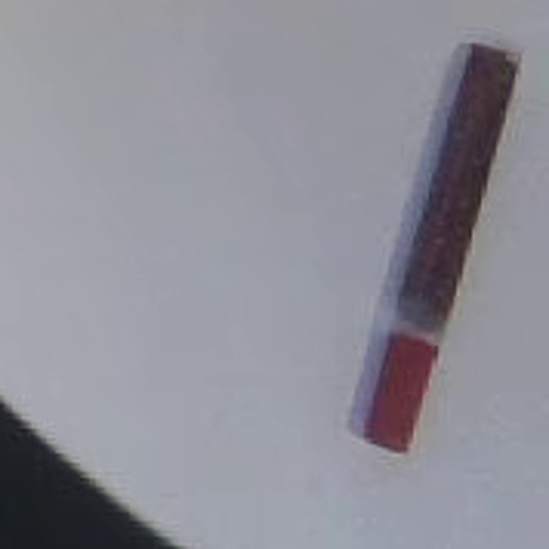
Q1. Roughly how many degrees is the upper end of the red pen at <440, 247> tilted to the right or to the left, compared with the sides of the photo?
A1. to the right by 16°

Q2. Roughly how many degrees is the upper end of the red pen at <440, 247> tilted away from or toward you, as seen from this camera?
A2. away from me by 15°

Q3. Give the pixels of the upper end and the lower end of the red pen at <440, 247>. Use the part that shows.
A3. <496, 47> and <384, 446>

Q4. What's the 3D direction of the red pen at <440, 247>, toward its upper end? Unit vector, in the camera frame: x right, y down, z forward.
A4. (0.29, -0.93, 0.22)

